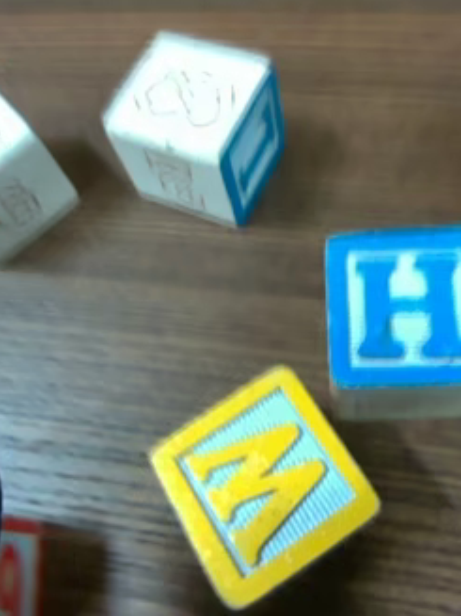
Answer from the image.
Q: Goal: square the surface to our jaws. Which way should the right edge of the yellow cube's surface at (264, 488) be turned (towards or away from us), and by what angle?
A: Turn it 7 deg away from us
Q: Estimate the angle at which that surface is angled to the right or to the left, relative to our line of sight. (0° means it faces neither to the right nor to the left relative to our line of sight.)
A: 6 deg to the left
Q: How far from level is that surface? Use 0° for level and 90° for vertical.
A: 2 deg
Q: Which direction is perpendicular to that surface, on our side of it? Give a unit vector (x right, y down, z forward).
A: (-0.15, -0.40, -0.90)
